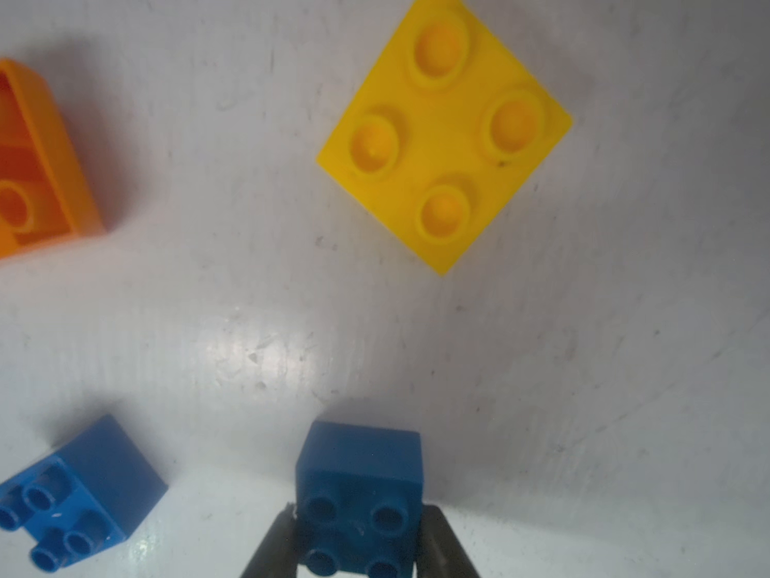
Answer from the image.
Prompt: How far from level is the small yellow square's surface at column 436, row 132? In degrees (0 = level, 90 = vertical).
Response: 5°

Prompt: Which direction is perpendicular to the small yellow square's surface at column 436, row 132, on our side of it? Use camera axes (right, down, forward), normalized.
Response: (0.02, 0.15, -0.99)

